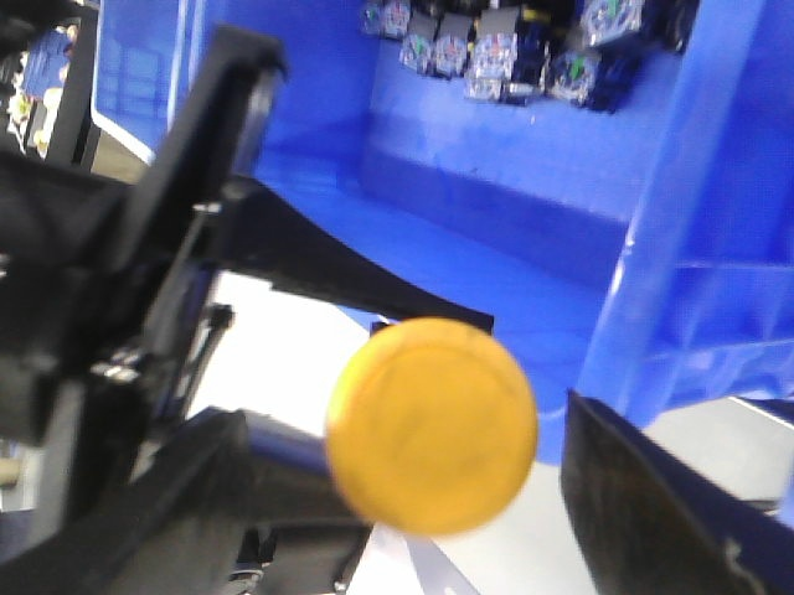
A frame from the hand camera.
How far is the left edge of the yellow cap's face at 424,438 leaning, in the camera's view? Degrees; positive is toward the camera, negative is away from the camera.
4
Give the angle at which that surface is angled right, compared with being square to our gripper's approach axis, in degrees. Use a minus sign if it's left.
2
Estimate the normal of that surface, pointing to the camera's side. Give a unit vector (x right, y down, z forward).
x=0.02, y=-0.01, z=-1.00
